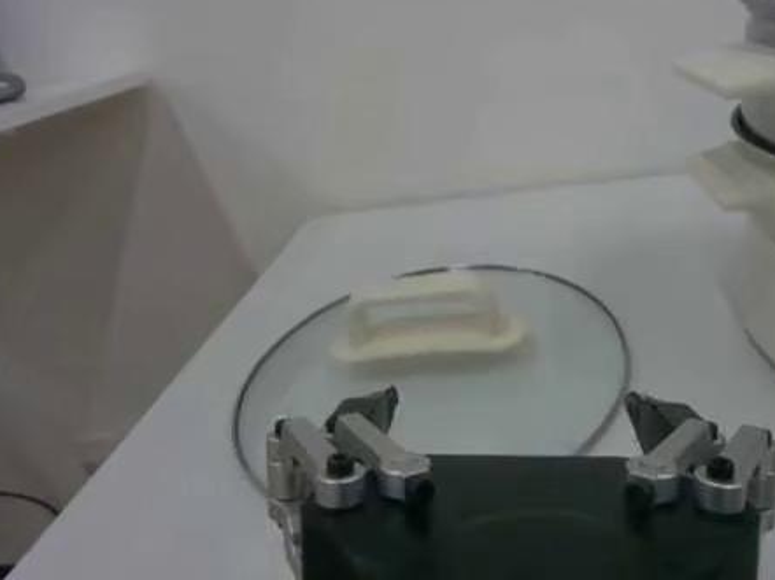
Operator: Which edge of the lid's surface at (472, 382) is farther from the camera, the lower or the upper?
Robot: the upper edge
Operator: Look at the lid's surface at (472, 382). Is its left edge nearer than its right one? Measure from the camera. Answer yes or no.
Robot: no
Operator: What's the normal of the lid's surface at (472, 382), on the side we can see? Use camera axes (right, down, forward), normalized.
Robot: (-0.24, -0.84, -0.49)
